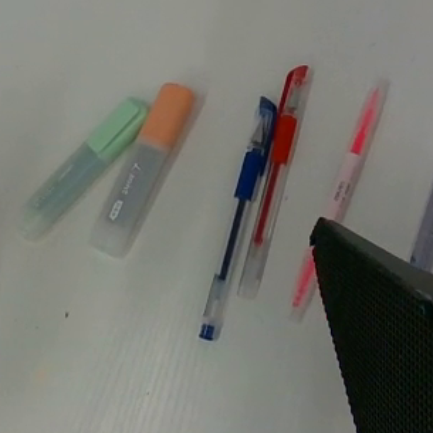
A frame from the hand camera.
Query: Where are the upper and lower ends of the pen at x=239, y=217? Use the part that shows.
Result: x=271, y=99 and x=205, y=339
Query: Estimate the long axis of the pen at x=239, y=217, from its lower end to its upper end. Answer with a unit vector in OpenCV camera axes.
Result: (0.27, -0.95, 0.14)
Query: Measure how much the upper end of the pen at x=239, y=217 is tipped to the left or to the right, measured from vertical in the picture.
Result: 15 deg to the right
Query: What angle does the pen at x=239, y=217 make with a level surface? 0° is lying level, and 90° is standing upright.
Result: 3 deg
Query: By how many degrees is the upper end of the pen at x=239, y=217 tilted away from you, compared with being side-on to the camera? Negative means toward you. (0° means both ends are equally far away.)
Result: 9
